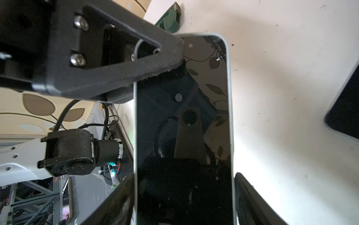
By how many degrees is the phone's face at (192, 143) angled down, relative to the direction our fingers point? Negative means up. -30
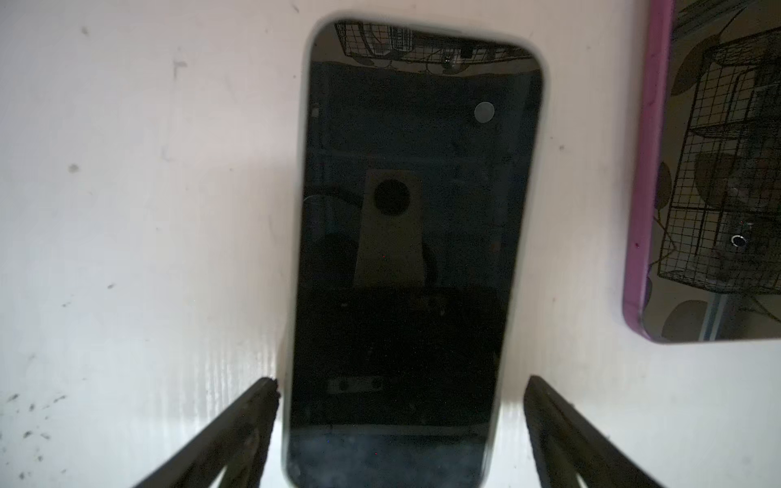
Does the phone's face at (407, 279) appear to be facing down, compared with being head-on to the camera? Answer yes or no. yes
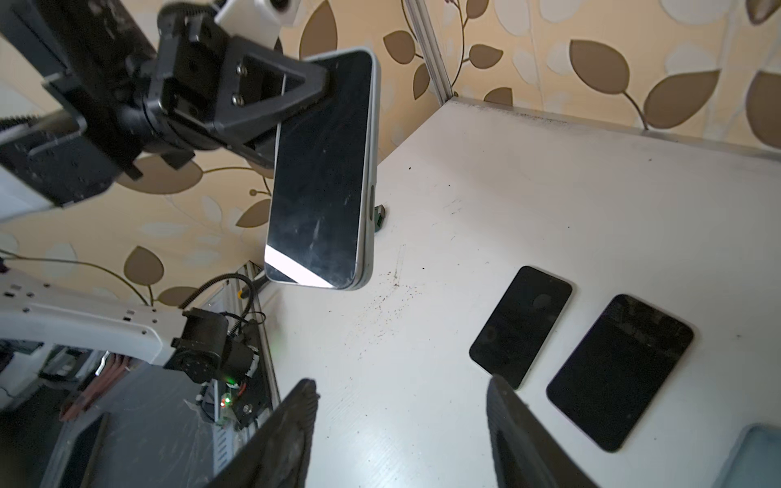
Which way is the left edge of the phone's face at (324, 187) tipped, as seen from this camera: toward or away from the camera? away from the camera
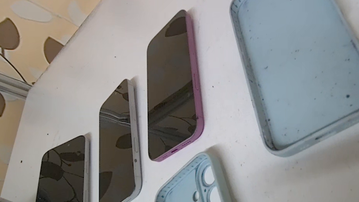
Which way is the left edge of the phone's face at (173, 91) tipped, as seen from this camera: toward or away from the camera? away from the camera
